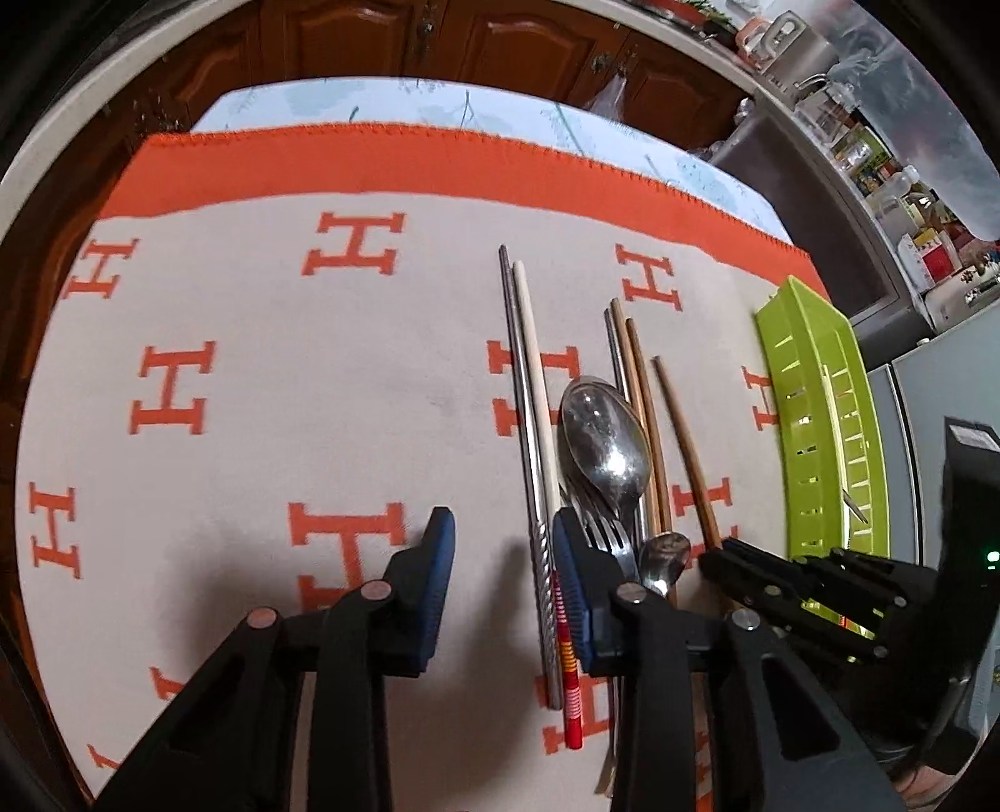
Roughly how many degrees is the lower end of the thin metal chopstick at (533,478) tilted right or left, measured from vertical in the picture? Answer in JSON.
{"direction": "right", "degrees": 6}
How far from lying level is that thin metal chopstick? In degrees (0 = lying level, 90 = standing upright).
1 degree
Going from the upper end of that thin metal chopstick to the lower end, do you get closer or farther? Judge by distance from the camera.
Closer
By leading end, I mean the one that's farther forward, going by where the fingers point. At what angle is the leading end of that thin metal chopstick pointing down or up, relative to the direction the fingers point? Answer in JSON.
{"direction": "up", "degrees": 58}
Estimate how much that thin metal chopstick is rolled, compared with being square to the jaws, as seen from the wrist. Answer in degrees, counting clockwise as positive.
-7
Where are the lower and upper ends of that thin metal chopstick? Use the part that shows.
(555,710) and (503,245)
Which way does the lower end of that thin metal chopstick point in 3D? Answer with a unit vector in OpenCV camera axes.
x=0.10, y=0.94, z=-0.32
